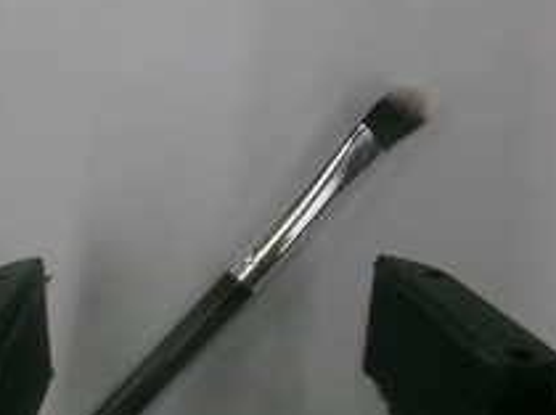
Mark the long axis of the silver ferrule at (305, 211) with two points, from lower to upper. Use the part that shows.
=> (241, 283) and (373, 133)
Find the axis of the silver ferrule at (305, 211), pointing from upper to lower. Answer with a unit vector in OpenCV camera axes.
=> [-0.64, 0.75, -0.17]
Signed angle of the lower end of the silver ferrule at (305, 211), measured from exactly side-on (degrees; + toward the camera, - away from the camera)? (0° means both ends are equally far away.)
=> 11
